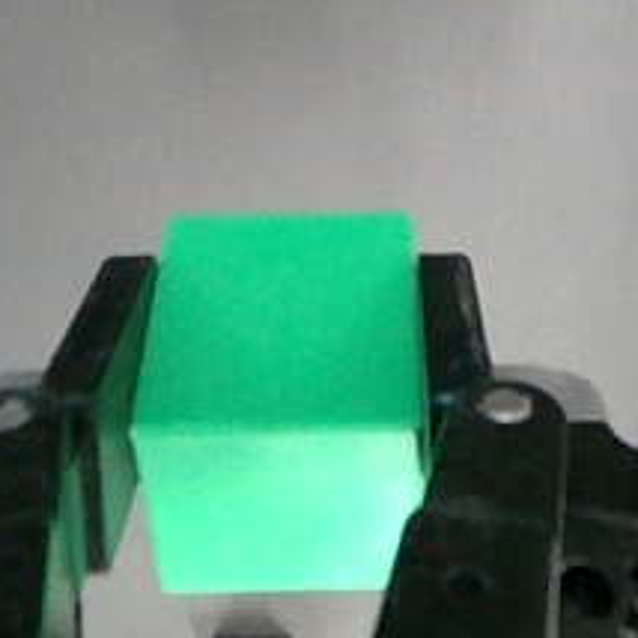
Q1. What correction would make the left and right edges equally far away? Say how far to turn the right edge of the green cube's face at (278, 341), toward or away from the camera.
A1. Turn it away from the camera by 10°

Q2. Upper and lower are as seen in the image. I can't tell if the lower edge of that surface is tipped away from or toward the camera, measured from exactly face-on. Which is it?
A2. Toward

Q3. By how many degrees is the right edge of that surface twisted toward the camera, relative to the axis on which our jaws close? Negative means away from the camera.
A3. 5

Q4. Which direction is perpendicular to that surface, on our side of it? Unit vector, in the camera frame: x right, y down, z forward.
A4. (-0.12, -0.64, -0.76)

